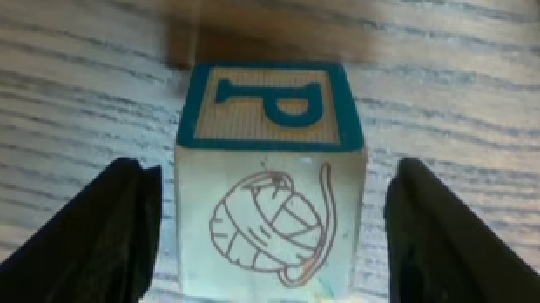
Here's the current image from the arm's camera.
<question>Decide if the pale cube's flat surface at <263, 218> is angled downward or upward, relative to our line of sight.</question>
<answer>down</answer>
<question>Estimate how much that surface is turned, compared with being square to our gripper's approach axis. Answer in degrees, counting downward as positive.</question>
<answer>-11</answer>
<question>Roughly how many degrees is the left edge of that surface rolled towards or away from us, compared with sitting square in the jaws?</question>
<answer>away by 3°</answer>
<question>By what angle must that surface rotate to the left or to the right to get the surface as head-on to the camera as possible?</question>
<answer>turn it right by 3°</answer>
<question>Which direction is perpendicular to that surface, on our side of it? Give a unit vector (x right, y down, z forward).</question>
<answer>[-0.03, 0.51, -0.86]</answer>
